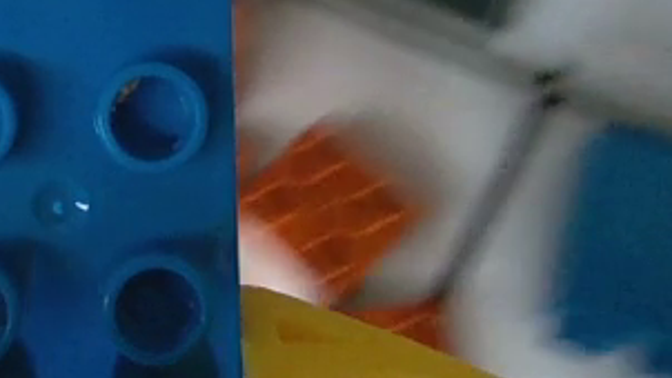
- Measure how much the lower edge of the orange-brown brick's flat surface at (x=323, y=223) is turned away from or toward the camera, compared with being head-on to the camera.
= Toward by 8°
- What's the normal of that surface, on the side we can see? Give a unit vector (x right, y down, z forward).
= (-0.06, -0.17, -0.98)
